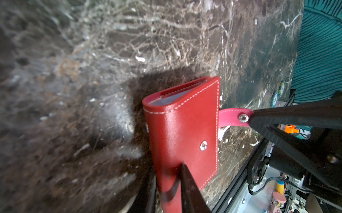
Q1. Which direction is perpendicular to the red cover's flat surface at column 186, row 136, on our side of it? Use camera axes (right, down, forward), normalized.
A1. [0.67, 0.24, -0.71]

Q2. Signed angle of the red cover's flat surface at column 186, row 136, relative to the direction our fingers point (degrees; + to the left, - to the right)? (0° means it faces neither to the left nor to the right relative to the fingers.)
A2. -40

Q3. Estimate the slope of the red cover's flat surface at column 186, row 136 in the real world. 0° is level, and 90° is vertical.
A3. 5 degrees

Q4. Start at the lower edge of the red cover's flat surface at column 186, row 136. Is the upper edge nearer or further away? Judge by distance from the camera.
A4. nearer

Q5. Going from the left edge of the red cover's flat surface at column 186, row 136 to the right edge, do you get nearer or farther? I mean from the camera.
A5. farther

